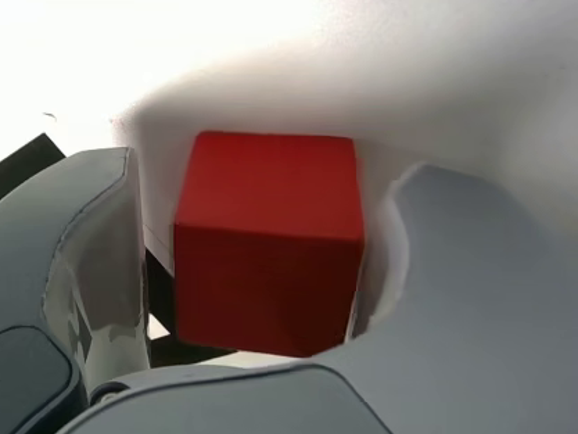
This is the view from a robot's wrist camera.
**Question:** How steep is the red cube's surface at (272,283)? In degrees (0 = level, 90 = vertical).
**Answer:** 7°.

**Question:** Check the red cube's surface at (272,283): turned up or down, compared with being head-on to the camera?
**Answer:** Down.

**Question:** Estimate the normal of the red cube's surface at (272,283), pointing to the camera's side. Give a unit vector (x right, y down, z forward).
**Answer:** [-0.06, 0.52, -0.85]

